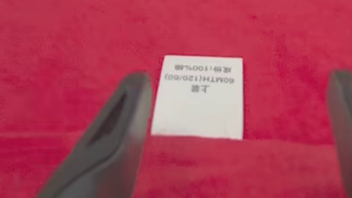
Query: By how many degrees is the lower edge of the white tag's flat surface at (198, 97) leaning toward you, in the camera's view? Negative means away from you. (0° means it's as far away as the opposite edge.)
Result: 38
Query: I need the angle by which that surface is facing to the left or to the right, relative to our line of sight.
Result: left by 3°
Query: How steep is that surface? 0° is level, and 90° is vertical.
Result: 4°
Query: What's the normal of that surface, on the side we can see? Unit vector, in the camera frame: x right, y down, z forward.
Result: [-0.08, -0.61, -0.79]
